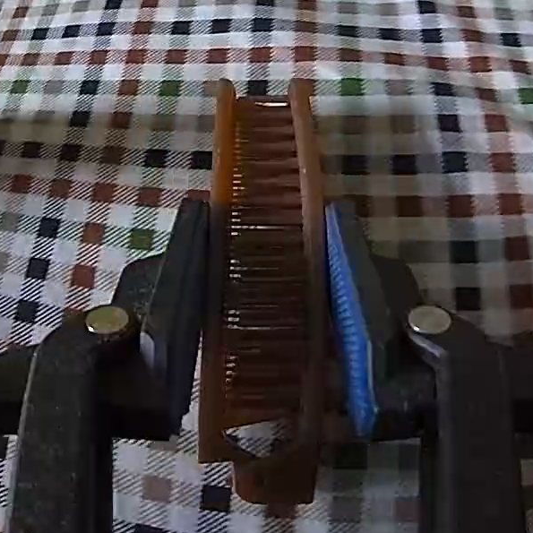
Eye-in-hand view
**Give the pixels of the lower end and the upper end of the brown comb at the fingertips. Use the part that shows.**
261,508 and 272,79

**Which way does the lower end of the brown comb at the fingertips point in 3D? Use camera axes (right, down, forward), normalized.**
(-0.02, 0.95, -0.32)

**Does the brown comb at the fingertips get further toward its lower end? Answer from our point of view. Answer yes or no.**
No.

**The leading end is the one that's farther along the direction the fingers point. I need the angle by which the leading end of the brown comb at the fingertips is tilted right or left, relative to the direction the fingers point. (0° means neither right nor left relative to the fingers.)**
Right by 2 deg.

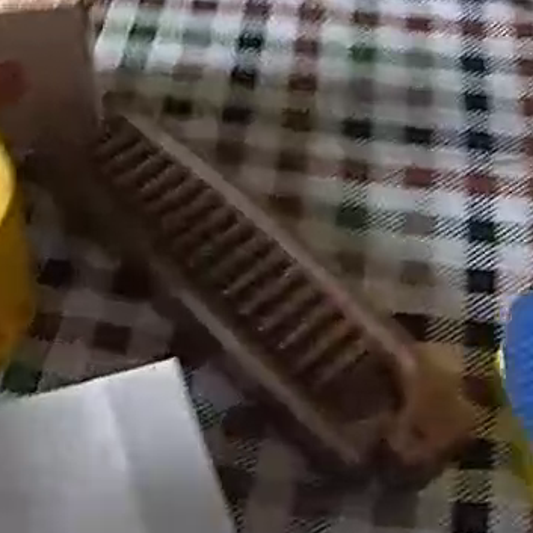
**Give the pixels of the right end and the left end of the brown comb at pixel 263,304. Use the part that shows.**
442,469 and 86,133

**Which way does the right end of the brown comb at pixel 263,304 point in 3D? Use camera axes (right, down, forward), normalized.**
(0.67, 0.62, -0.40)

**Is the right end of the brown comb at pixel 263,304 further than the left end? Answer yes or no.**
No.

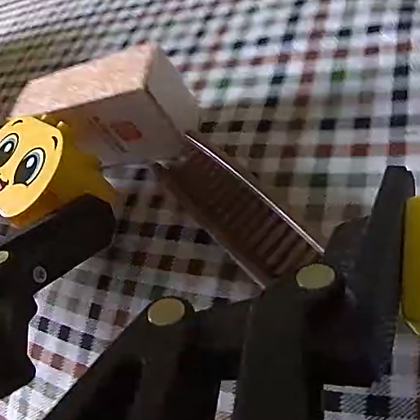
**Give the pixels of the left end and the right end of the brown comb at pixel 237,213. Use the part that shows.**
173,147 and 306,275

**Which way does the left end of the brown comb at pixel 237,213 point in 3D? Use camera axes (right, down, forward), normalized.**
(-0.52, -0.53, 0.67)

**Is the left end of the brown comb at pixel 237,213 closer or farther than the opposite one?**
Farther.

